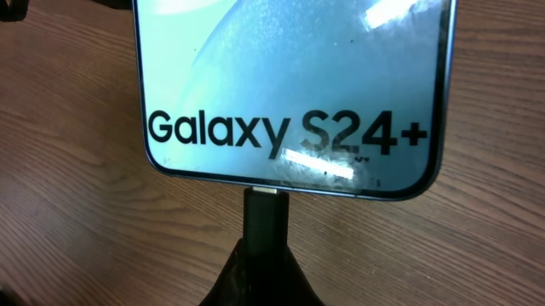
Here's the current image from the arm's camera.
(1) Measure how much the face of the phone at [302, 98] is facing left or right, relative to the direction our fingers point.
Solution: Left by 16 deg
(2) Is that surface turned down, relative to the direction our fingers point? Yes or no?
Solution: No
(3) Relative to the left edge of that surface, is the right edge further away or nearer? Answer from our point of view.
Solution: Nearer
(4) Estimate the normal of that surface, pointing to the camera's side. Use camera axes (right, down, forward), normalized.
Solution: x=-0.26, y=0.17, z=-0.95
